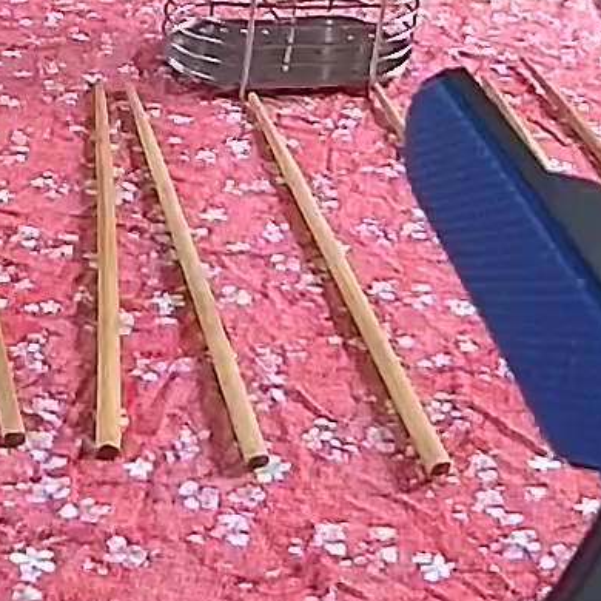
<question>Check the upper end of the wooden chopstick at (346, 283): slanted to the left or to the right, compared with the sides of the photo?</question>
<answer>To the left.</answer>
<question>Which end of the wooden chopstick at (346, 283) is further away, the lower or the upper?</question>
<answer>The upper end.</answer>
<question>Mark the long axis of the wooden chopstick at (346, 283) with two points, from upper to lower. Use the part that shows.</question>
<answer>(249, 92) and (439, 472)</answer>
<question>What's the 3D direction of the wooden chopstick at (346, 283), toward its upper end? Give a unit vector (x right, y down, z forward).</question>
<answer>(-0.27, -0.63, 0.73)</answer>
